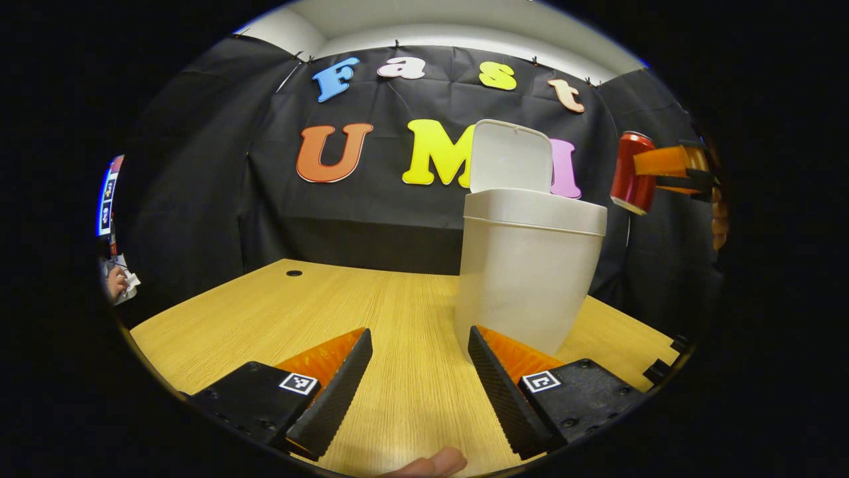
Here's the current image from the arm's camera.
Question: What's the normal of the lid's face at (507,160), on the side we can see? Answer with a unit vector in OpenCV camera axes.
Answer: [0.03, 0.22, -0.97]

